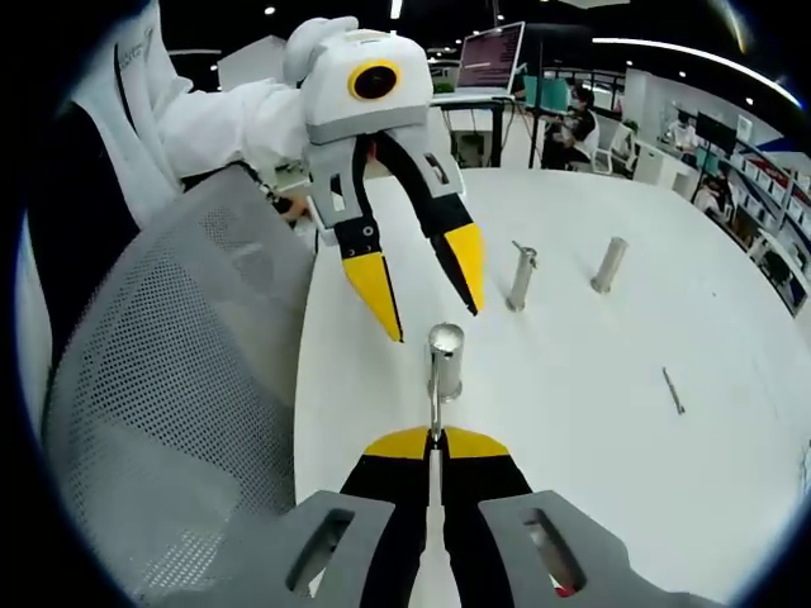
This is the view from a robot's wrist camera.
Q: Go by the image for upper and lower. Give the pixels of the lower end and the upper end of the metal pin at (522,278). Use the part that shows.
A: (513,310) and (530,245)
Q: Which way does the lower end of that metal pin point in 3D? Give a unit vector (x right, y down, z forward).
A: (0.08, 0.70, 0.71)
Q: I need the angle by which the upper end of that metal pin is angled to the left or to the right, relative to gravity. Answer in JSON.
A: {"direction": "right", "degrees": 1}
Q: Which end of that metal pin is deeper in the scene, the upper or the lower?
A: lower
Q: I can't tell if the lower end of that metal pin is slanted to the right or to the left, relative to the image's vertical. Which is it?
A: left
